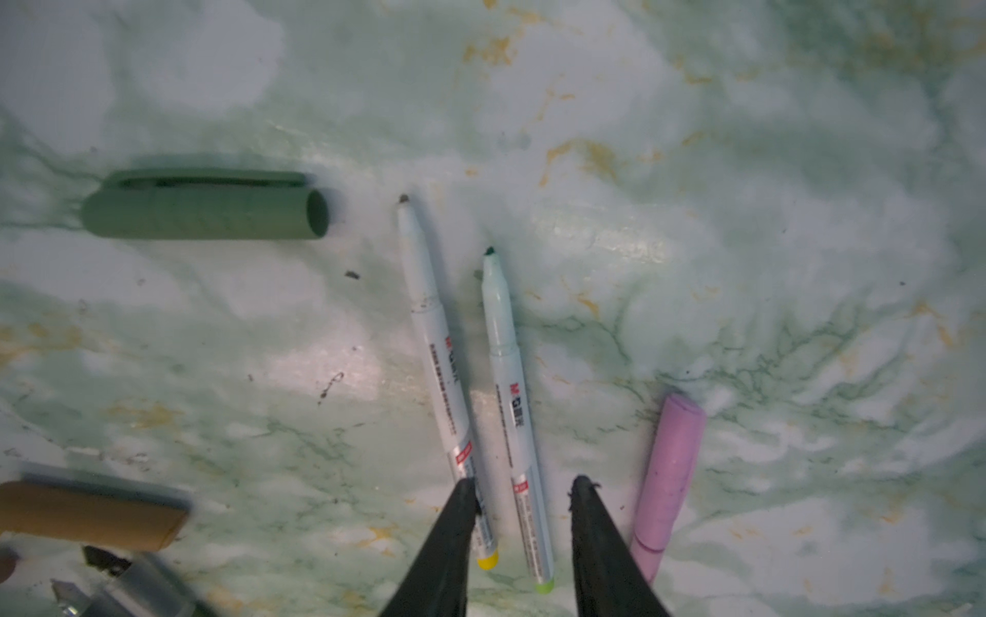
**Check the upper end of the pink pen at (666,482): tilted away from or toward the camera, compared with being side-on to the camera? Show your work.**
Ends: upper (689,398); lower (640,577)
Axis, lower to upper (right, down, forward): x=0.07, y=-0.94, z=-0.34
Result: toward

